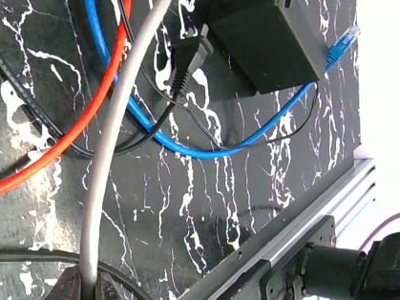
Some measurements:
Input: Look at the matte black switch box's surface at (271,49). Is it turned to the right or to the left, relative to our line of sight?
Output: Left.
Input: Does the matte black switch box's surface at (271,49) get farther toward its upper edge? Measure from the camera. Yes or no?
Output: No.
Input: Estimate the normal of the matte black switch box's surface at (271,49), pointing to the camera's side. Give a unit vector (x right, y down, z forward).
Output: x=-0.21, y=0.86, z=-0.46
